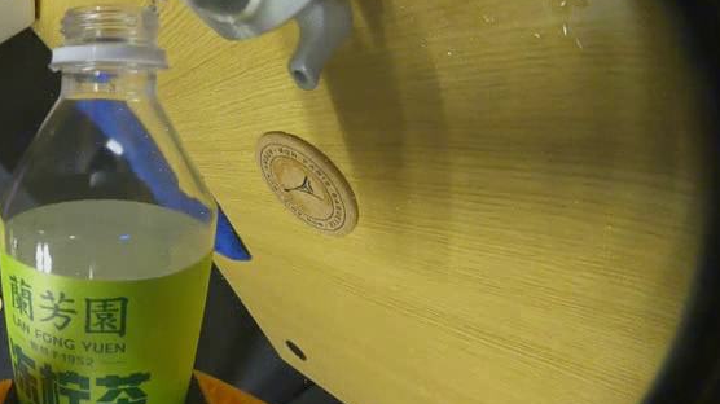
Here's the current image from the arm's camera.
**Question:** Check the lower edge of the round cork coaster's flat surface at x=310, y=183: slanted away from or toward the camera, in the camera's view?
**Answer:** Away from the camera.

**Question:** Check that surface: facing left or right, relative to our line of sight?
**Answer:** Left.

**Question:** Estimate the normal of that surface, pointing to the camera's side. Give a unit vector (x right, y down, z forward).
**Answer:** x=-0.58, y=0.62, z=-0.52

